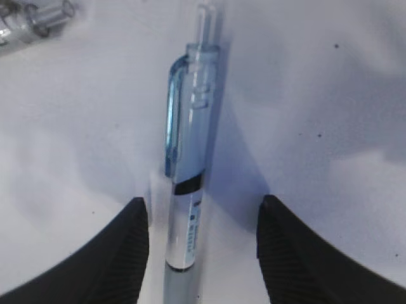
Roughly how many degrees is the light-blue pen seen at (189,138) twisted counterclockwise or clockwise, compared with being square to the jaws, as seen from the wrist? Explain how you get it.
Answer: Ends: upper (200,4); lower (177,271)
Axis, lower to upper (right, down, forward): [0.10, -0.95, -0.30]
Fingers: [-0.02, -0.45, 0.89]
Result: 5 deg clockwise
